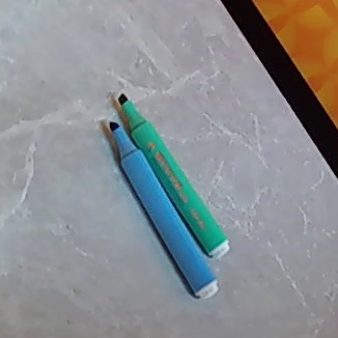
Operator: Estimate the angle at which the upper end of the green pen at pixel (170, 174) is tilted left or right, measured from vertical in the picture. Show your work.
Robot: Ends: upper (119, 95); lower (223, 254)
Result: left by 33 degrees
